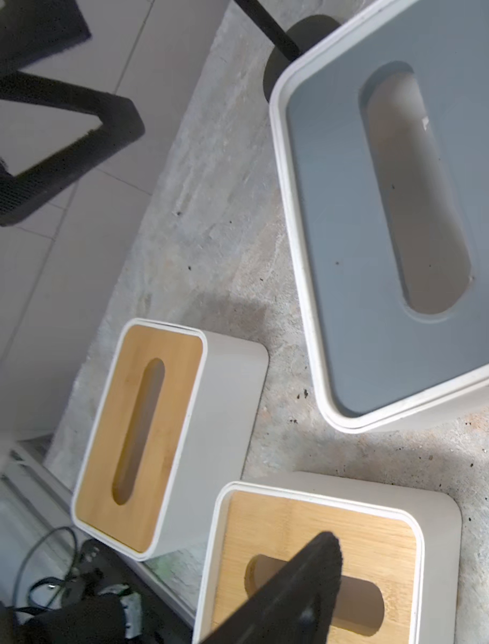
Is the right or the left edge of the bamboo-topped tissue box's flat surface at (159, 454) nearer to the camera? The right edge
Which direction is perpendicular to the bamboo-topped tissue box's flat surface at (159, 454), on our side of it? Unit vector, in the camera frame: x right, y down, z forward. [-0.79, -0.21, -0.58]
